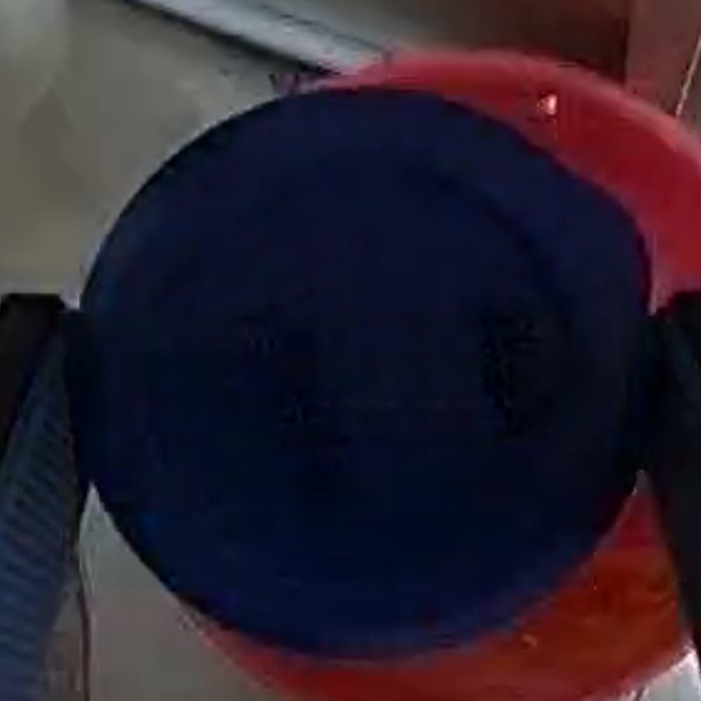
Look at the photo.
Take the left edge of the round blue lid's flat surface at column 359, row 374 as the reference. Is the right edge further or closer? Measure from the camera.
closer

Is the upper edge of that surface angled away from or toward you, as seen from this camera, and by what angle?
away by 6°

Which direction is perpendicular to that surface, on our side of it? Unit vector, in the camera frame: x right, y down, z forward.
x=-0.16, y=-0.11, z=-0.98

